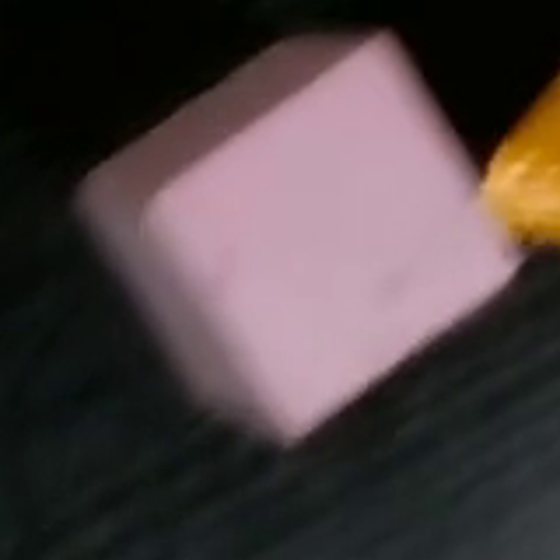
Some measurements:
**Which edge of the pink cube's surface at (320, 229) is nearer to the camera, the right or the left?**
left

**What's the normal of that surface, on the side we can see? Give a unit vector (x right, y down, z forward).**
[0.33, 0.03, -0.94]

